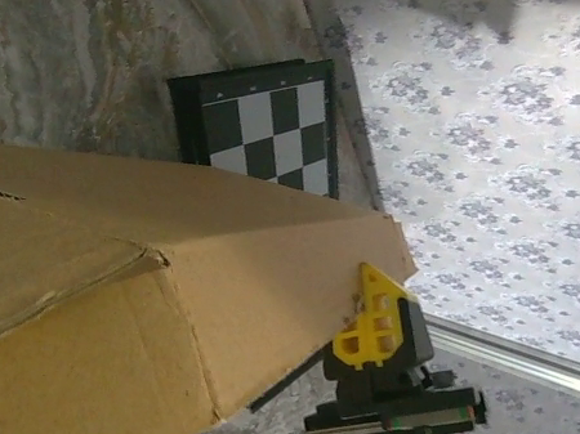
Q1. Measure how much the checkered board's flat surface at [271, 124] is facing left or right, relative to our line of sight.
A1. 46° right

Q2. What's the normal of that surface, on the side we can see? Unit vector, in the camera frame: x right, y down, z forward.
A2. [0.75, 0.18, -0.64]

